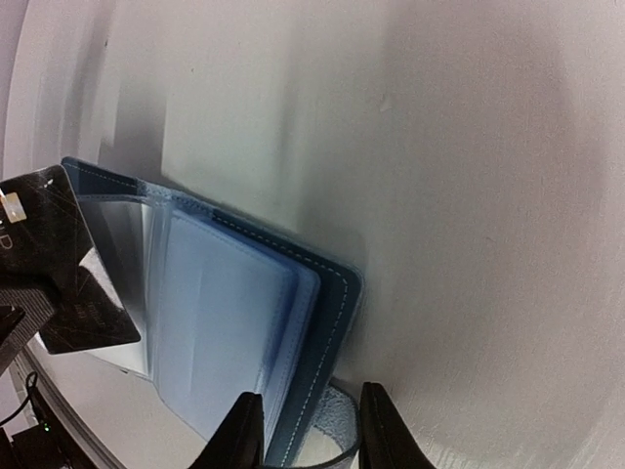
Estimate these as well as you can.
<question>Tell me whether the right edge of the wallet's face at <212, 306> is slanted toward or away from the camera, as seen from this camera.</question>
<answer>toward</answer>
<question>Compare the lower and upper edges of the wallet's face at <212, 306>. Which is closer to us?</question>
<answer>upper</answer>
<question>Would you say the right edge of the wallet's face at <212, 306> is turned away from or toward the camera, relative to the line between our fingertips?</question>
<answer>toward</answer>
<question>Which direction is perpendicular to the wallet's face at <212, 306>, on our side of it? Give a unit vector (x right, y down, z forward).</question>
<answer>[-0.50, 0.09, -0.86]</answer>
